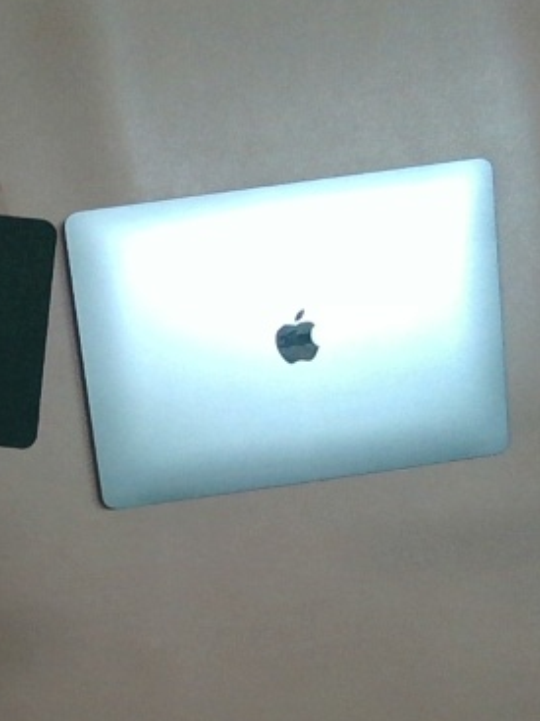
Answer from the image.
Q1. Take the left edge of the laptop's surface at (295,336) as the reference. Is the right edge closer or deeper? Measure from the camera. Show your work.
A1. Normal (right, down, forward): (0.27, 0.00, -0.96)
Result: Deeper.

